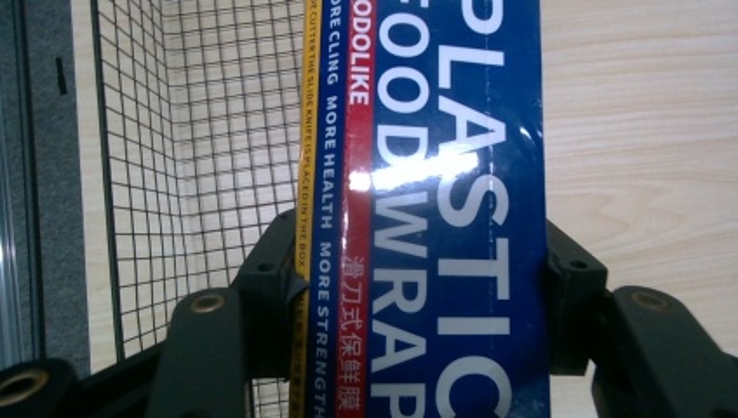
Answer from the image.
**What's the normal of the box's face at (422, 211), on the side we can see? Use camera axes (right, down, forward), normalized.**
(0.12, -0.12, -0.99)

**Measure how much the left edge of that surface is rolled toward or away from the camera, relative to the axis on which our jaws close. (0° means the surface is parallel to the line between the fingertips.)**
Toward the camera by 7°

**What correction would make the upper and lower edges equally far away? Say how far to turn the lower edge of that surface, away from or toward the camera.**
Turn it away from the camera by 7°

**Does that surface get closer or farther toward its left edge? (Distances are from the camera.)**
Closer

